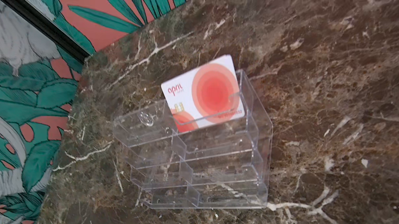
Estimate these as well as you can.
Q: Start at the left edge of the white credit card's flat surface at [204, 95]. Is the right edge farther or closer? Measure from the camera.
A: closer
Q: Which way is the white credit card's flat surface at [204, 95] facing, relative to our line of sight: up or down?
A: down
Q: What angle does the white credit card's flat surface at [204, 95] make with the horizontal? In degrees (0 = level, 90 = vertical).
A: 51 degrees
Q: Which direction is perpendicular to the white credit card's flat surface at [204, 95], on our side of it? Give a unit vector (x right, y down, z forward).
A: (-0.44, 0.33, -0.83)
